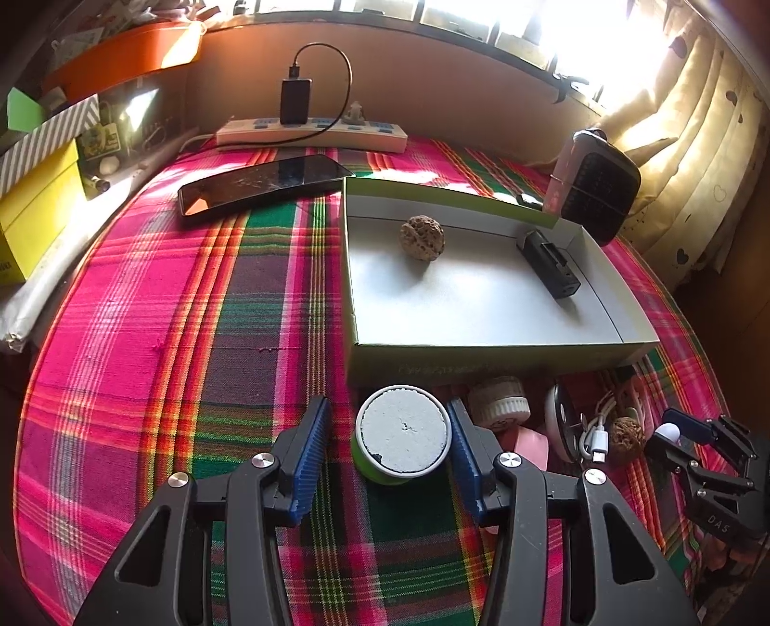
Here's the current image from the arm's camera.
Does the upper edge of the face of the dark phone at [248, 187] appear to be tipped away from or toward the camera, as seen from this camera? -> Away from the camera.
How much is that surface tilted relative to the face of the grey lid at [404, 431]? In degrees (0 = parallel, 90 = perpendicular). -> 2 degrees.
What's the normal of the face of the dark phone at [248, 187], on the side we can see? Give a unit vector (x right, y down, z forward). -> (0.18, -0.65, -0.74)
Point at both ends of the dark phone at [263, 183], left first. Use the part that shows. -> [177, 208] and [351, 168]
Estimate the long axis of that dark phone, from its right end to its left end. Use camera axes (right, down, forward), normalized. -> (-0.79, 0.35, -0.51)
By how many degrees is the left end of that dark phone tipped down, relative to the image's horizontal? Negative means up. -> 13
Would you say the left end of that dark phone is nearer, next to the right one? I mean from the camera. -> Yes.
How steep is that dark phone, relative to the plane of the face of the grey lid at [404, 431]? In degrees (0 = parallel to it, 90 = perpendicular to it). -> 1 degree.
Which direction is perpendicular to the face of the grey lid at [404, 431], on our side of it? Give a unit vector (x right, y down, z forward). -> (0.20, -0.62, -0.76)
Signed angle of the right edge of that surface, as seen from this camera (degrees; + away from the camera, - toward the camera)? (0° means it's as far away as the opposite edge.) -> 15
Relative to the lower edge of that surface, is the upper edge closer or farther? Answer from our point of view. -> Farther.
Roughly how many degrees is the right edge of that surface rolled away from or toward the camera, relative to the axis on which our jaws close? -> Away from the camera by 10 degrees.
